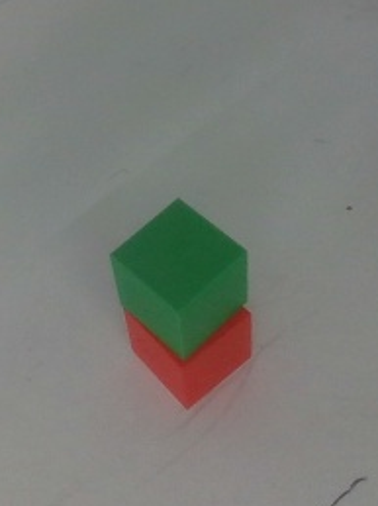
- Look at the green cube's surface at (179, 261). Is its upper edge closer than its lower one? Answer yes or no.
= no
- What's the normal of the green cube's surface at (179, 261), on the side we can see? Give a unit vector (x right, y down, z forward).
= x=0.01, y=-0.49, z=-0.87
